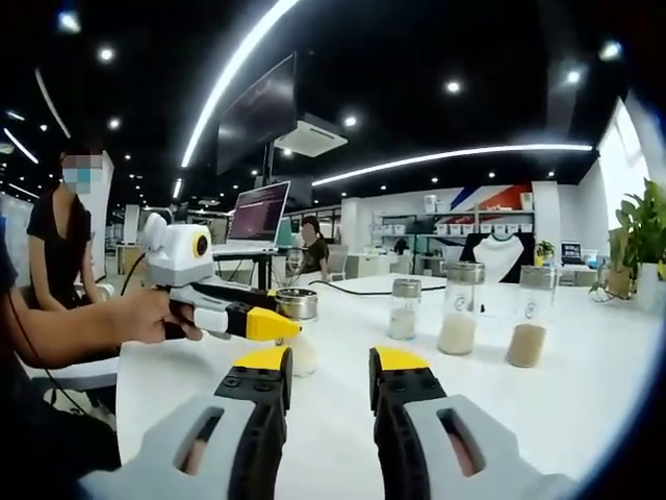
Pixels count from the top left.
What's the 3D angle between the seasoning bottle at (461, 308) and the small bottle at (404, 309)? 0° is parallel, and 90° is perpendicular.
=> 5°
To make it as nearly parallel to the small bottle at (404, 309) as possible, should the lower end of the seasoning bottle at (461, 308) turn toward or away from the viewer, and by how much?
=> Turn it 4° toward the viewer
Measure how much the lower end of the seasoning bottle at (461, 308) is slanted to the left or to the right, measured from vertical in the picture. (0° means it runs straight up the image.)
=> 11° to the left
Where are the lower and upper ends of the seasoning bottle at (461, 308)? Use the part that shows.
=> (450, 354) and (467, 262)
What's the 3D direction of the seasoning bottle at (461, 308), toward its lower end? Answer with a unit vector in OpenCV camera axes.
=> (-0.06, 1.00, 0.04)
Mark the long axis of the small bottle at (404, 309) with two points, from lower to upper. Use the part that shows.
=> (400, 339) and (407, 279)
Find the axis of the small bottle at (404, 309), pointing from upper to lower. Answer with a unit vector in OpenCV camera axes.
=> (-0.07, 1.00, -0.04)
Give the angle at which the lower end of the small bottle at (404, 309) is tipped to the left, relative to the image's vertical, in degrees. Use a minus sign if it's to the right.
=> 7
